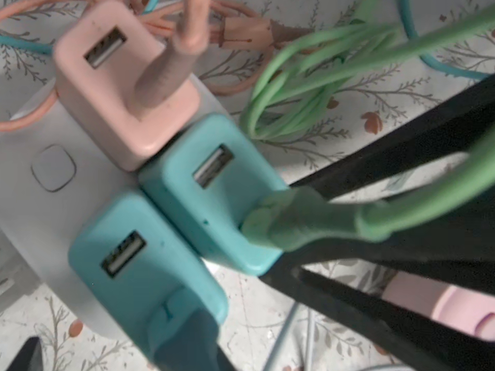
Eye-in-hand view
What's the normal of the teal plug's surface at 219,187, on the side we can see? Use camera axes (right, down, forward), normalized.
[0.47, -0.03, -0.88]
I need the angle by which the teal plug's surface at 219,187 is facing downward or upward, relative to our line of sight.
up by 1°
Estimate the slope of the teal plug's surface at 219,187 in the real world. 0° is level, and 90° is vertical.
3°
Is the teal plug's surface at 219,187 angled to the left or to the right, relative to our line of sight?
right
